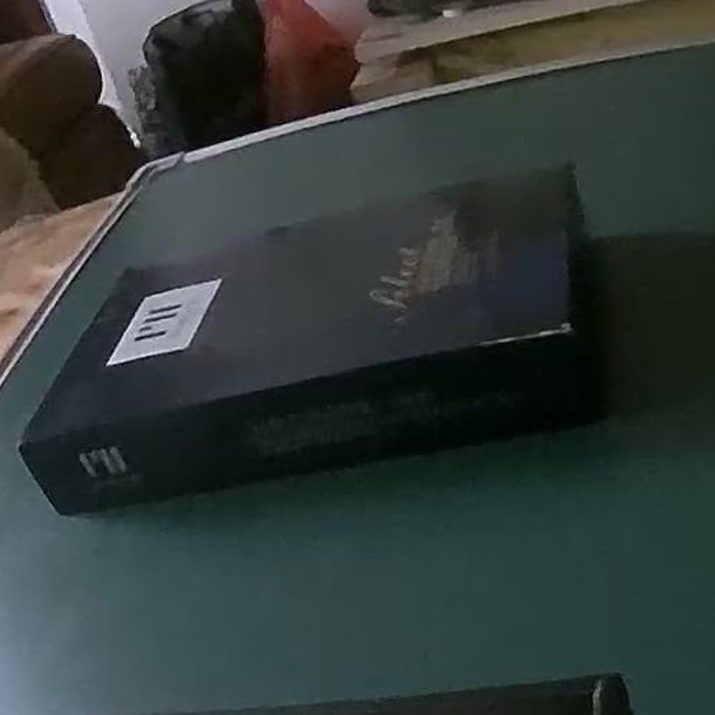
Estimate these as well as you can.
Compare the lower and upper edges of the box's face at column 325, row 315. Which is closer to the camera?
the lower edge
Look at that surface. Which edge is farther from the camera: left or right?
the left edge
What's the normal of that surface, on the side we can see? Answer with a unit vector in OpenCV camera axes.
(-0.33, -0.79, -0.52)
